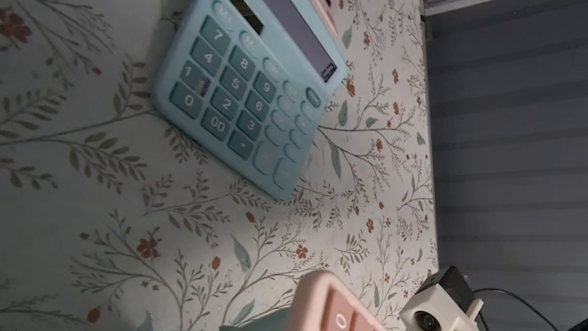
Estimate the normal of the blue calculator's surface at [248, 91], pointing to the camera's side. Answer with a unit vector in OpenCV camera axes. [0.65, -0.01, -0.76]
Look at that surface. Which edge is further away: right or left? Right
